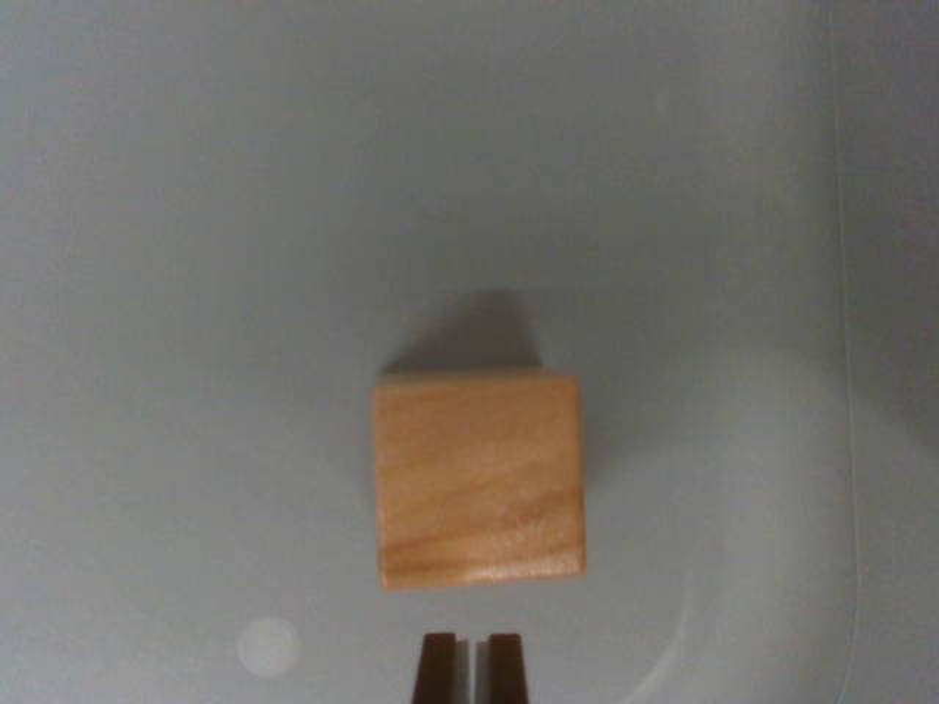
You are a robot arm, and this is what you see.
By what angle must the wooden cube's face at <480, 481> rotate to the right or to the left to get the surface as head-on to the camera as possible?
Turn it 6 degrees to the left.

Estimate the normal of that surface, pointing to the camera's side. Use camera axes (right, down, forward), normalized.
x=0.09, y=0.05, z=-0.99

